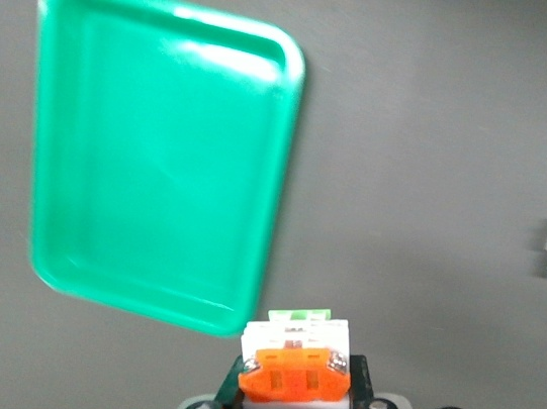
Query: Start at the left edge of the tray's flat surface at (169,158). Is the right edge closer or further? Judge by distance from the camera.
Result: Closer.
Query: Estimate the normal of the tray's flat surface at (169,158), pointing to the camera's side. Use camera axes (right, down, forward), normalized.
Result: x=-0.23, y=0.14, z=-0.96
